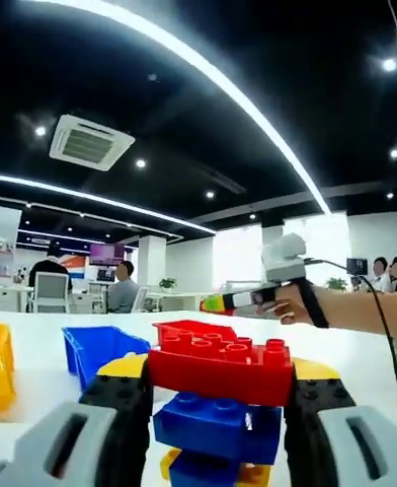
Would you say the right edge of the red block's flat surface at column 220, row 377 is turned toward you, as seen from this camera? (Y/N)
Y
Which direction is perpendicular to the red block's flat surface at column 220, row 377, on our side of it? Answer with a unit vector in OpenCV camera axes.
x=-0.29, y=-0.21, z=-0.93
